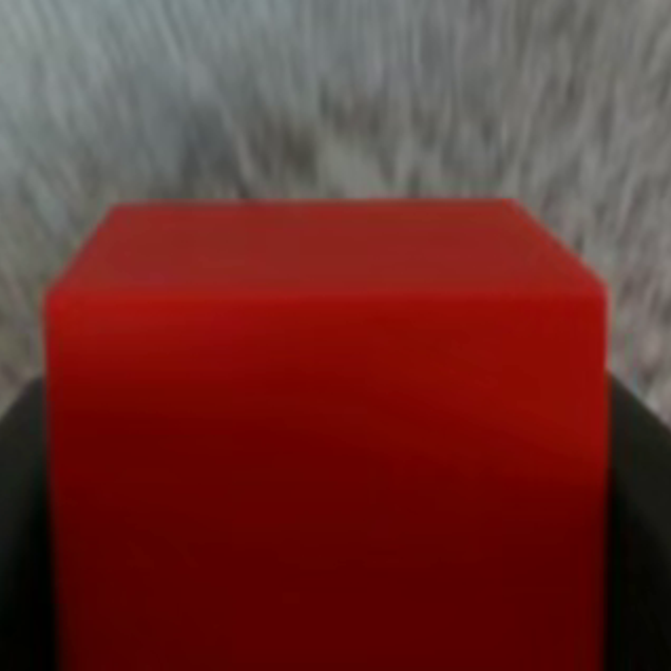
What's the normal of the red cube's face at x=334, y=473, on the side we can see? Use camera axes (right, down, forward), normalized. [0.06, 0.28, -0.96]
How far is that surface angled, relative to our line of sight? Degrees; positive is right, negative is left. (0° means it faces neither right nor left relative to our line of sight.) 4
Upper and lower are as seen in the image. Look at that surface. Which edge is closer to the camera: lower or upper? the upper edge
